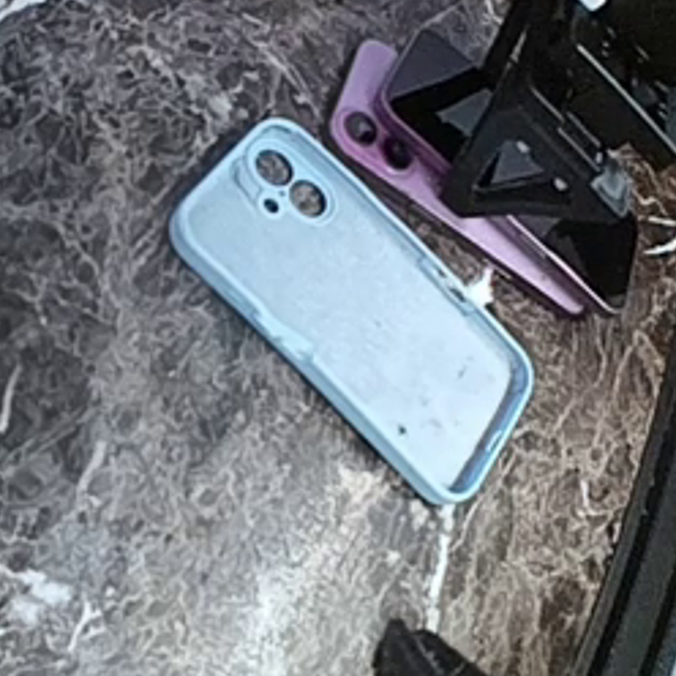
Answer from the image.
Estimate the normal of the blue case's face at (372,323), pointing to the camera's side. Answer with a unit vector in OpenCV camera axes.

(0.52, -0.32, -0.79)

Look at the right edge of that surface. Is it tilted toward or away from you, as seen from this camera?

away from me

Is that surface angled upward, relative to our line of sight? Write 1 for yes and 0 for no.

1

